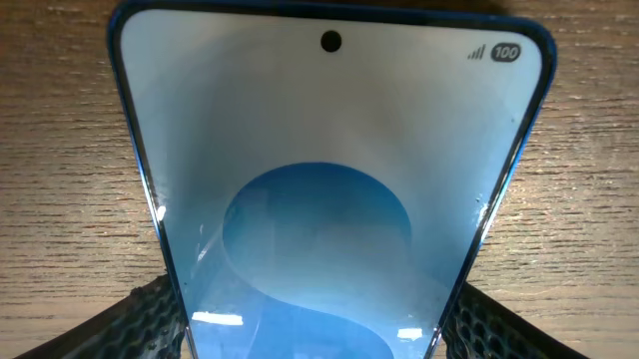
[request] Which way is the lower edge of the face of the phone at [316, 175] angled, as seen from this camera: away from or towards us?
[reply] away from us
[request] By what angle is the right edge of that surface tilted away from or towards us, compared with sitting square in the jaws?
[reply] 0°
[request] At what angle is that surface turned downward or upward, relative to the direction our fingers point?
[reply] downward by 3°
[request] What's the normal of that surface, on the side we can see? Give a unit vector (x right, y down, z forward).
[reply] [-0.01, 0.49, -0.87]
